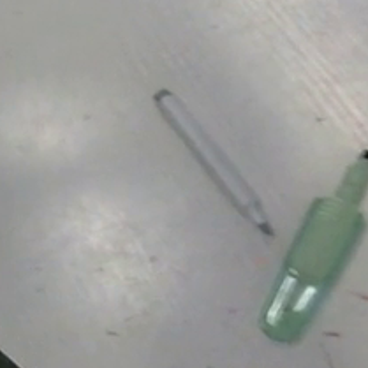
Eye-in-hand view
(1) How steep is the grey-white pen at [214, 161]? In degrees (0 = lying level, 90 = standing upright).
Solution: 0°
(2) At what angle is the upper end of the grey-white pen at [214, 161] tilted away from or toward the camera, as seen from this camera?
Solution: away from the camera by 15°
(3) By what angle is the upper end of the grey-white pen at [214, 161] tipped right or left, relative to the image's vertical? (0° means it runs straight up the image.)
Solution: left by 38°
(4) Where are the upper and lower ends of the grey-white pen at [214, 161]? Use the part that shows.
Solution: [159, 90] and [272, 234]
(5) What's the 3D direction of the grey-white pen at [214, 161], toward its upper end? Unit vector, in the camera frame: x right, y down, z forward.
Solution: (-0.56, -0.79, 0.26)
